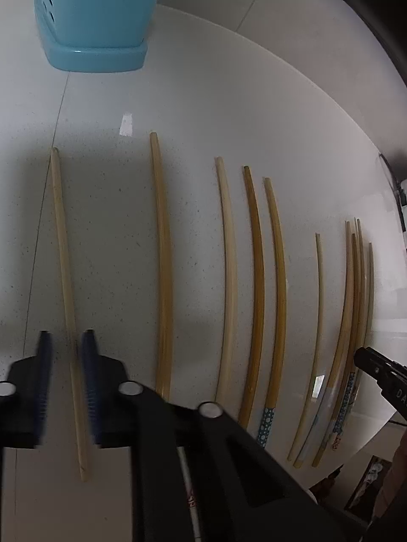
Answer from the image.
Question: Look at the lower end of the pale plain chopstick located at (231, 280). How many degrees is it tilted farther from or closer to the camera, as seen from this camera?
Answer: 8° closer to the camera

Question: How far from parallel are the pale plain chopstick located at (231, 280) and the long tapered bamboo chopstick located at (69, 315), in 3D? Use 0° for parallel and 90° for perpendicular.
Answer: 10°

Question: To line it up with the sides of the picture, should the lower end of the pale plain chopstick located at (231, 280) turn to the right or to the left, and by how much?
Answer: 0°

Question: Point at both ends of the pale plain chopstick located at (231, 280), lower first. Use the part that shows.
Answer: (218, 403) and (218, 157)

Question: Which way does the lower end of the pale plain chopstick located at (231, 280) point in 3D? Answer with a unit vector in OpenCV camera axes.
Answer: (0.00, 0.99, -0.15)

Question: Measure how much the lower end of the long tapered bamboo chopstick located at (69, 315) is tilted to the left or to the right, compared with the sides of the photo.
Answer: 6° to the right

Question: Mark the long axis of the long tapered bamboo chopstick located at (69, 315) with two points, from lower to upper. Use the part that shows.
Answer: (86, 480) and (53, 147)

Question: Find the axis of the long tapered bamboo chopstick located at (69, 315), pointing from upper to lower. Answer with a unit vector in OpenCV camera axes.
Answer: (0.14, 0.99, -0.06)

